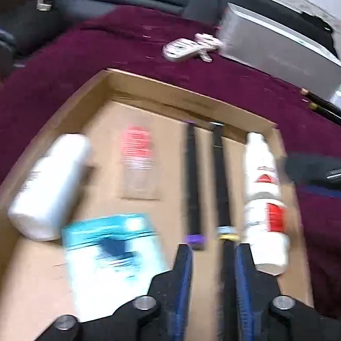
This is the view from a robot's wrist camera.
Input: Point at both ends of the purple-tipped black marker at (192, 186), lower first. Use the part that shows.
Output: (195, 250) and (190, 121)
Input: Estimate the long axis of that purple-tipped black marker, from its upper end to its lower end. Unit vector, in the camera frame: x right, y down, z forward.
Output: x=-0.03, y=0.73, z=-0.68
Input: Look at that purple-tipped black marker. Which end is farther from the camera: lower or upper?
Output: Upper.
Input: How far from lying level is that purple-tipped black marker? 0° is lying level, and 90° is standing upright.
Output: 0°.
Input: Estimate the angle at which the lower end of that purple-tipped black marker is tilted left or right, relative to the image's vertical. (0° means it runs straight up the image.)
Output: Right by 2°.
